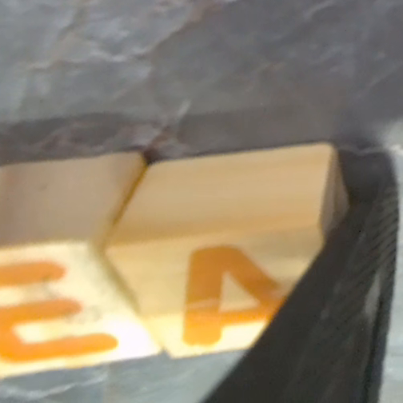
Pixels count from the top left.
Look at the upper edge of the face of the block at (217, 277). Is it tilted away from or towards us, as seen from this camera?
Towards.
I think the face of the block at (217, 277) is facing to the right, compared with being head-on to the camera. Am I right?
No.
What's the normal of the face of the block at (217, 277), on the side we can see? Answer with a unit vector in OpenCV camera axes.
[-0.26, 0.75, -0.60]
